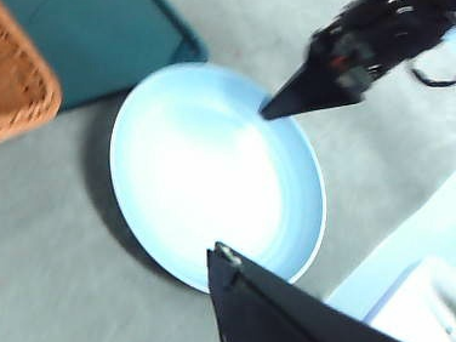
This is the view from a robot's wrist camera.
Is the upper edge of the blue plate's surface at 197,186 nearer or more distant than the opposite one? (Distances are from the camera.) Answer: more distant
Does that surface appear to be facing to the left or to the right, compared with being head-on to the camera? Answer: right
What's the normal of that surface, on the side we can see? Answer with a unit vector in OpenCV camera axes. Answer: (0.56, -0.51, -0.65)
